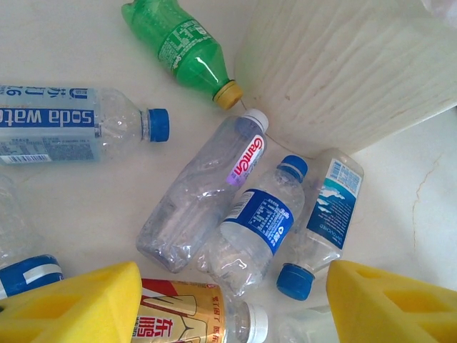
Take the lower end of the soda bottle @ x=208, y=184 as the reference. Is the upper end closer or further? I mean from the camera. further
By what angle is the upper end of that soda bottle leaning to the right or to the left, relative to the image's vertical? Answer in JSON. {"direction": "right", "degrees": 34}
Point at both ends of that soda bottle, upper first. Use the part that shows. x=258, y=110 and x=156, y=263
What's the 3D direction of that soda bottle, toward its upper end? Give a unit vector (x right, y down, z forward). [0.49, -0.76, 0.43]
